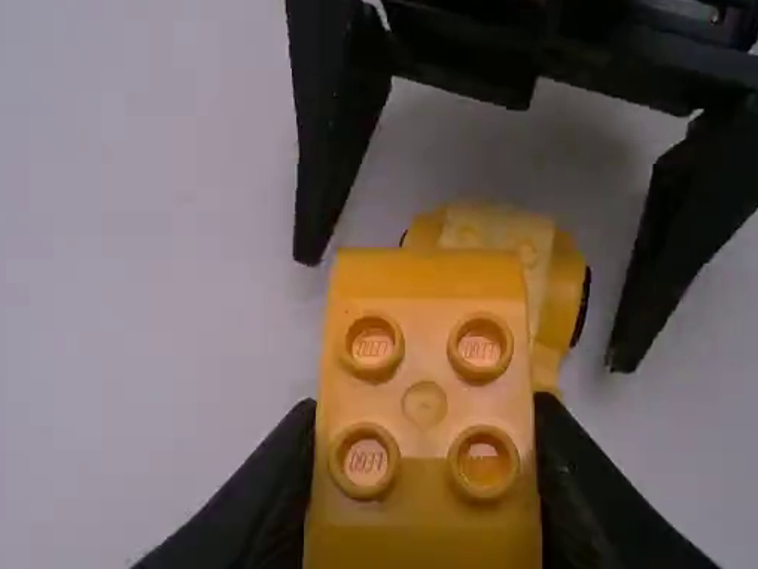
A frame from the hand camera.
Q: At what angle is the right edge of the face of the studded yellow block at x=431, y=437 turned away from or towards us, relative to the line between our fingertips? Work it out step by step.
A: Normal (right, down, forward): x=-0.07, y=-0.32, z=-0.94
Line between the fingertips: x=1.00, y=0.00, z=-0.08
Result: 0 degrees
